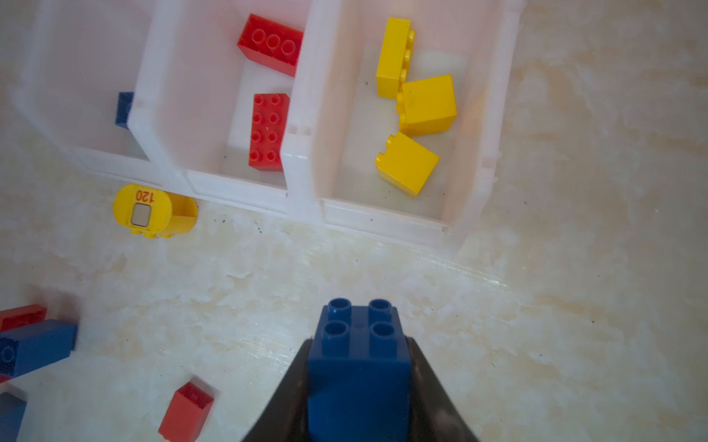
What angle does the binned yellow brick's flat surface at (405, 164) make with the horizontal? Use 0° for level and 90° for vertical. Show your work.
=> Normal (right, down, forward): x=-0.13, y=-0.03, z=-0.99
Up: x=-0.15, y=-0.04, z=-0.99
Result: 1 deg.
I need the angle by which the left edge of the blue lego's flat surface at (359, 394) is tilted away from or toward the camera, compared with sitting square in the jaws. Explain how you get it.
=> Normal (right, down, forward): x=-0.03, y=0.14, z=-0.99
Line between the fingertips: x=1.00, y=0.00, z=0.00
Result: Away by 2 deg.
